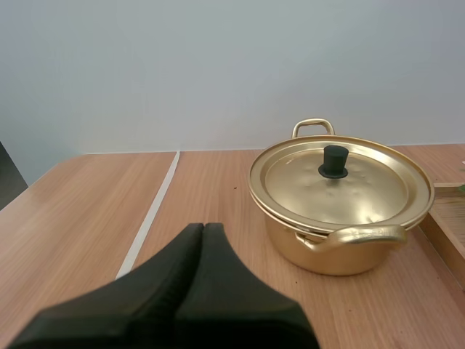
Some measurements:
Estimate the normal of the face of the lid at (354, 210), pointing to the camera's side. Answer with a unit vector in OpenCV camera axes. (-0.09, -0.84, -0.53)
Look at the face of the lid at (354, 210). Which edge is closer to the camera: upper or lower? Lower.
